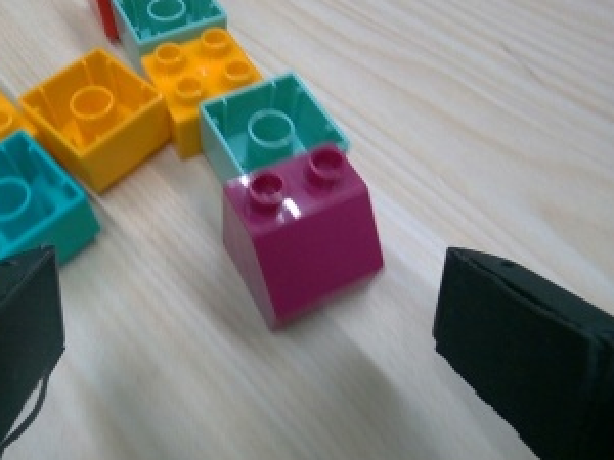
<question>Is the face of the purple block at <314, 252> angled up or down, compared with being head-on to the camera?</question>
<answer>down</answer>
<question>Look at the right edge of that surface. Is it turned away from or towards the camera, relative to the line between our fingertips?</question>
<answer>away</answer>
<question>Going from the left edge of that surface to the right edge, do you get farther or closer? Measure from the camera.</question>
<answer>farther</answer>
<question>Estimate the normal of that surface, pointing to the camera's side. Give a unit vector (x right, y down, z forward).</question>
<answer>x=0.40, y=0.28, z=-0.87</answer>
